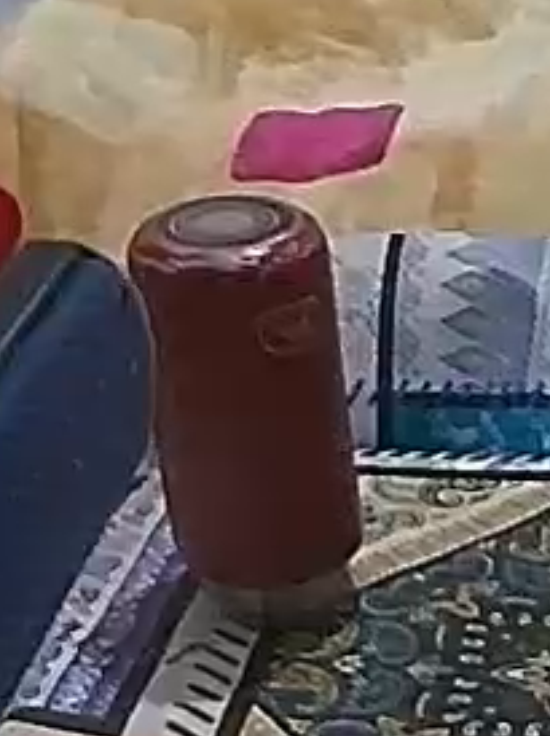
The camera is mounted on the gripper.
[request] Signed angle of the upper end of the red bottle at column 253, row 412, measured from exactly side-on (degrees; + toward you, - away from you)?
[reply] 27
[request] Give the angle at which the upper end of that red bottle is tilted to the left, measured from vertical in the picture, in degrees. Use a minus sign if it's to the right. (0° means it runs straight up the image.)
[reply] 6
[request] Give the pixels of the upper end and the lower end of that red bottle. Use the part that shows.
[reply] column 233, row 195 and column 280, row 627
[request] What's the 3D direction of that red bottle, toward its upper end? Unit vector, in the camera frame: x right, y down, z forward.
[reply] [-0.06, -0.90, -0.42]
